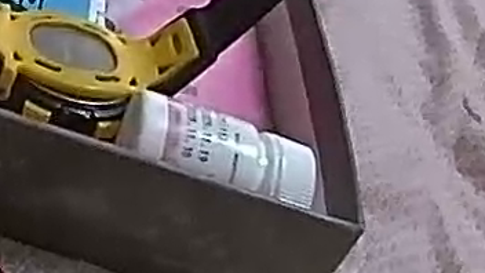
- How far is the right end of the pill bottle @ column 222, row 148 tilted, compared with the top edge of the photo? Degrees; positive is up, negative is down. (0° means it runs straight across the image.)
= -18
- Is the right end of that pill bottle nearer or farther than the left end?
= farther
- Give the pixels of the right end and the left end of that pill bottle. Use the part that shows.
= column 319, row 181 and column 123, row 117
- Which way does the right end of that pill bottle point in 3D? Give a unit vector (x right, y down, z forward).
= [0.90, 0.27, 0.35]
